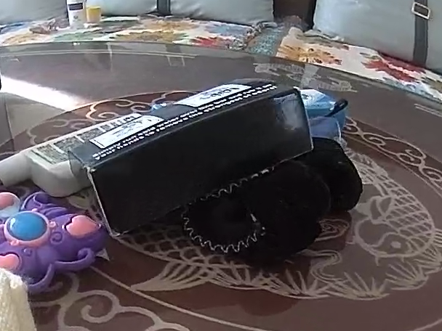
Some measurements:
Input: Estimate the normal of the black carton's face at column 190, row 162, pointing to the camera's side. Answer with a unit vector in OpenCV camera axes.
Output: [0.44, 0.17, -0.88]
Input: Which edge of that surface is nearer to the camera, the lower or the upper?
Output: Upper.
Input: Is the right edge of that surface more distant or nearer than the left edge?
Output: More distant.
